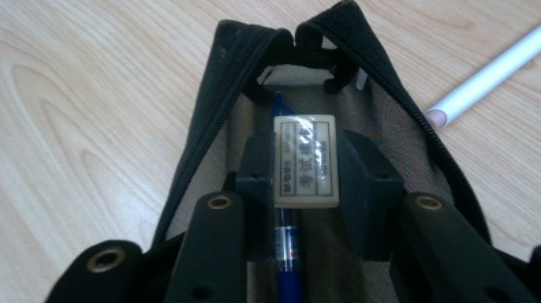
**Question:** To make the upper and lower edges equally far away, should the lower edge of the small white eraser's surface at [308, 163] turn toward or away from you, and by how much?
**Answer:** Turn it away from me by 14 degrees

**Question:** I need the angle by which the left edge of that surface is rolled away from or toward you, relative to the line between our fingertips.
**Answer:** Away from me by 2 degrees

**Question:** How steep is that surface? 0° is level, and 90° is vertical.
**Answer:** 3 degrees

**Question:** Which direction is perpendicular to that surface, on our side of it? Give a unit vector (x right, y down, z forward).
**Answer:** [-0.04, -0.29, -0.96]

